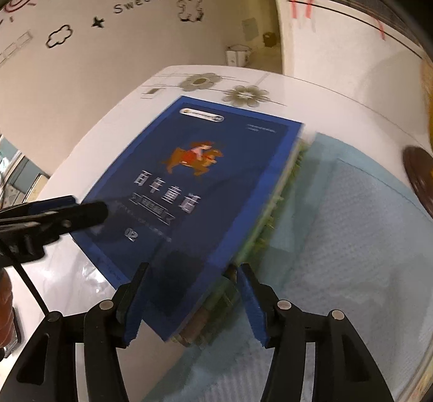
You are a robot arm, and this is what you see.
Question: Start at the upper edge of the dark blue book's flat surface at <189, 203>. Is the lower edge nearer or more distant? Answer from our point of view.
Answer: Nearer

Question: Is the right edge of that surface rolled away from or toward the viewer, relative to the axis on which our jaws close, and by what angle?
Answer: Toward by 15°

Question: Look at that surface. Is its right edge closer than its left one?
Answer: Yep

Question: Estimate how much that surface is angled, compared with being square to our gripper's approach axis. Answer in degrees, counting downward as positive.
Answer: -39

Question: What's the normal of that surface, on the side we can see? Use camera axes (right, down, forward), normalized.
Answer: x=-0.15, y=-0.48, z=-0.86

